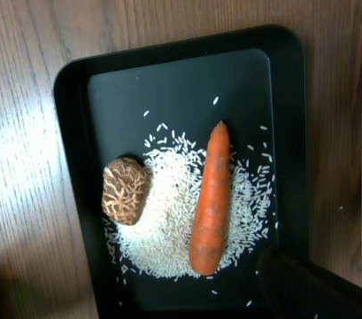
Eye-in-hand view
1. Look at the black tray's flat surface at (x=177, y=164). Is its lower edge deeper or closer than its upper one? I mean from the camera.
deeper
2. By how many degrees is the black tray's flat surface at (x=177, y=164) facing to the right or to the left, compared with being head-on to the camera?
2 degrees to the right
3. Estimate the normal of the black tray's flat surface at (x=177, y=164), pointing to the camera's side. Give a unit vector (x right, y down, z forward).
[0.05, 0.23, -0.97]
